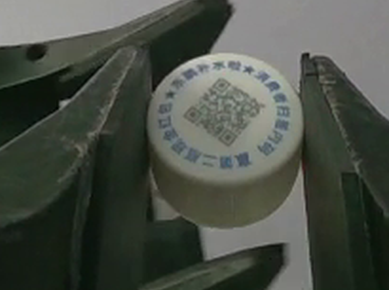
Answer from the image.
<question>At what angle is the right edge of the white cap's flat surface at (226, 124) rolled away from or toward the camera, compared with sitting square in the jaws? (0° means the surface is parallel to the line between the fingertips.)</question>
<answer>2° away.</answer>
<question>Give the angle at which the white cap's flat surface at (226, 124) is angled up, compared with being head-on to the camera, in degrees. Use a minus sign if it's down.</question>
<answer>35</answer>
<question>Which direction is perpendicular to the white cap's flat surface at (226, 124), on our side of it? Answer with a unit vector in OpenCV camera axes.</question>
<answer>x=-0.01, y=-0.55, z=-0.83</answer>
